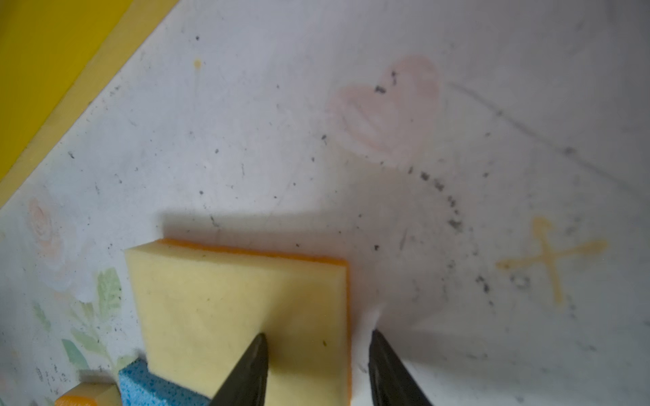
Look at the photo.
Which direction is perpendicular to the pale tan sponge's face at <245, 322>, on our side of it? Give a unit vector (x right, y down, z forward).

x=-0.33, y=0.14, z=-0.93

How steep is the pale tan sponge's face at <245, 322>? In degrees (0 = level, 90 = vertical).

2°

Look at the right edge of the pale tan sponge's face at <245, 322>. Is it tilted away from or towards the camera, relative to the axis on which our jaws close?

Towards

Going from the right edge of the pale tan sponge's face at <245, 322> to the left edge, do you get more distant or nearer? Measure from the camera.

More distant

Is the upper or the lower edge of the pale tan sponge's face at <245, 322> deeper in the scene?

Lower

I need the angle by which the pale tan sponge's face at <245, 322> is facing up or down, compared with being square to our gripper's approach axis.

Up by 15°

